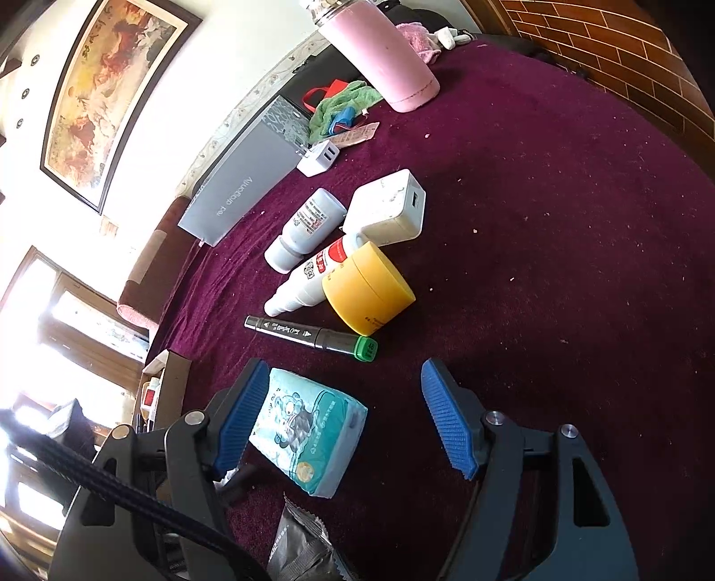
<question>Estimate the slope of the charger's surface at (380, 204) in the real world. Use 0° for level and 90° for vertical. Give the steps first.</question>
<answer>Normal (right, down, forward): [-0.63, -0.45, -0.64]
Up: [-0.61, -0.45, -0.66]
Result: 1°</answer>
